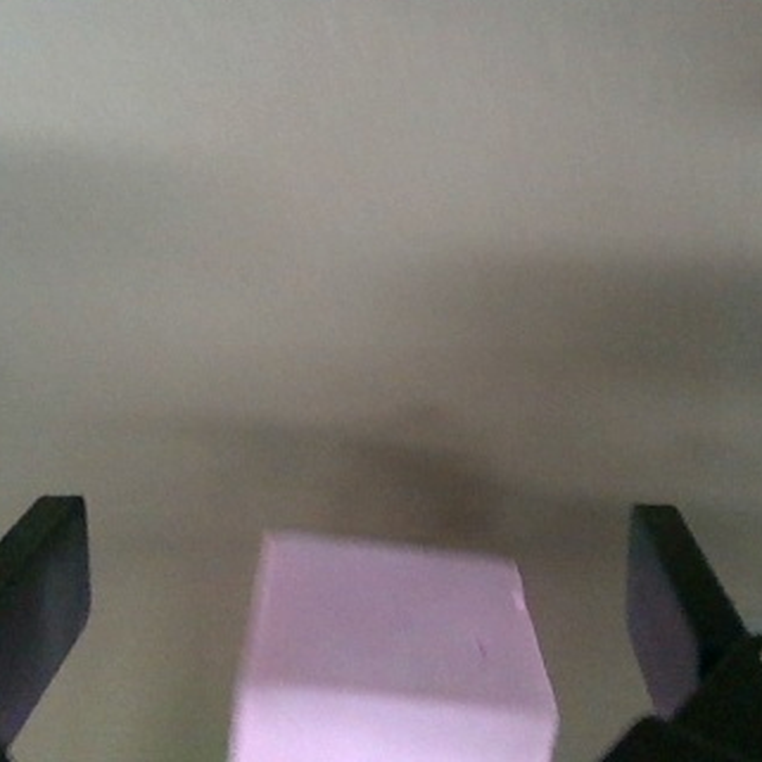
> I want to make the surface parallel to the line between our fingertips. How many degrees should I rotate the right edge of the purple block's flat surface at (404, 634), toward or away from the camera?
Turn it 8° toward the camera
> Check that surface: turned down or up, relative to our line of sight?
Up
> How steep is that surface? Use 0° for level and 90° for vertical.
85°
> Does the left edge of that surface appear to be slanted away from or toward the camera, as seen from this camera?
Toward
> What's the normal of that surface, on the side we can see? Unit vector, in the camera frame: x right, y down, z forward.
x=0.11, y=-0.91, z=-0.41
